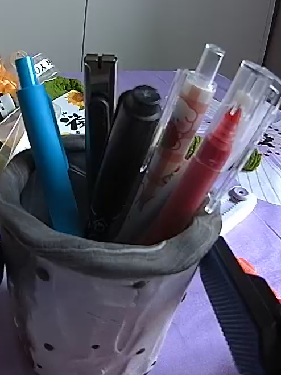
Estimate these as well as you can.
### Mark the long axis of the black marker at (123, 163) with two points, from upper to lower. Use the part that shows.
(146, 84) and (100, 240)

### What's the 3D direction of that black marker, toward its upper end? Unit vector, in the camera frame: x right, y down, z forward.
[0.26, -0.73, -0.63]

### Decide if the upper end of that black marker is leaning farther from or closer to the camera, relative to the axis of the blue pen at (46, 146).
closer to the camera

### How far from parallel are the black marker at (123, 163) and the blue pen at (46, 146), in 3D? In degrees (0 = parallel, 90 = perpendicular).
43°

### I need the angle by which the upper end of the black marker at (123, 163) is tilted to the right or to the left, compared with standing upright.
to the right by 7°

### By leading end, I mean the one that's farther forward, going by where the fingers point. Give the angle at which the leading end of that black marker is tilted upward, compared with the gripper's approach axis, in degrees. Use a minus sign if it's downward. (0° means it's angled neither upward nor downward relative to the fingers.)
-69

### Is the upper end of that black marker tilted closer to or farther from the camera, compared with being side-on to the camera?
closer to the camera

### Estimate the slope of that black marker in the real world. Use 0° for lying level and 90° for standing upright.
83°

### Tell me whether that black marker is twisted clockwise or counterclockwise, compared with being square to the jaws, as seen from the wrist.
clockwise

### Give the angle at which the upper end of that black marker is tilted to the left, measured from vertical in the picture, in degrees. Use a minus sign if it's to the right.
-17

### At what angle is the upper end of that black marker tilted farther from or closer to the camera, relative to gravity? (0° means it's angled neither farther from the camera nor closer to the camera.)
closer to the camera by 4°

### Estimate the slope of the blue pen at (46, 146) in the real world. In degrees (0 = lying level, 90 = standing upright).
54°

